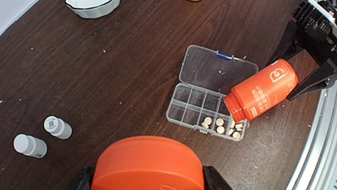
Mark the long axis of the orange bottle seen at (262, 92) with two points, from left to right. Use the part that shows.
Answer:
(229, 111) and (294, 71)
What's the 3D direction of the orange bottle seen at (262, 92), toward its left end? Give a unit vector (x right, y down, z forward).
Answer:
(-0.86, 0.47, 0.20)
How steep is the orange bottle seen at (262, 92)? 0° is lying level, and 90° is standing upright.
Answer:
22 deg
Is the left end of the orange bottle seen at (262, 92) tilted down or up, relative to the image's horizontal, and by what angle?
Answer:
down by 32 deg
